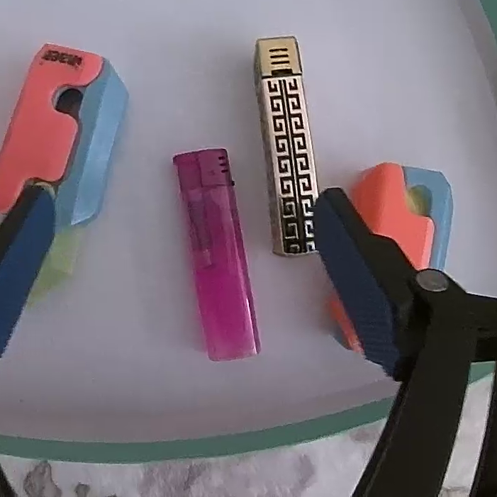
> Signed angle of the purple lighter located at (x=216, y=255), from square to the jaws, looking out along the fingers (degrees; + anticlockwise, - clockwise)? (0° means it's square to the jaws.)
10
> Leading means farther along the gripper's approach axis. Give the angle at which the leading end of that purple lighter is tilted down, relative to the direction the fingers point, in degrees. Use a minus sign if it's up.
-55
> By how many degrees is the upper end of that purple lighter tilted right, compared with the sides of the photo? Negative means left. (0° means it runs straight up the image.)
-8
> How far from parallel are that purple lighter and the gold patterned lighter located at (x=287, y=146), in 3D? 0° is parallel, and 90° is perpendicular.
5°.
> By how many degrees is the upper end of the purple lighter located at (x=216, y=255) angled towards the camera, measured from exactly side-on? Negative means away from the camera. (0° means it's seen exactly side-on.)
5
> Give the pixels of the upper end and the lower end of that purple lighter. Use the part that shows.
(x=200, y=150) and (x=231, y=359)
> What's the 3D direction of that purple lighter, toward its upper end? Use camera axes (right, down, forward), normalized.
[-0.16, -0.98, -0.08]
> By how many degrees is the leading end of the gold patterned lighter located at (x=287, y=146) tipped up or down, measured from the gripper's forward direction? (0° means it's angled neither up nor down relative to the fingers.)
Up by 55°.
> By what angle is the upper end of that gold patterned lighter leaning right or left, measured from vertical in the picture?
Left by 6°.
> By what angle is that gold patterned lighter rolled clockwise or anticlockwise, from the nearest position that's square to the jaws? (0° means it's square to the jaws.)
Anticlockwise by 3°.
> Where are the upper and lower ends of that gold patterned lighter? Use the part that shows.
(x=274, y=37) and (x=296, y=255)
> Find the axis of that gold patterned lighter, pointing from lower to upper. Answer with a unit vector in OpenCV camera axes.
[-0.07, -1.00, -0.06]
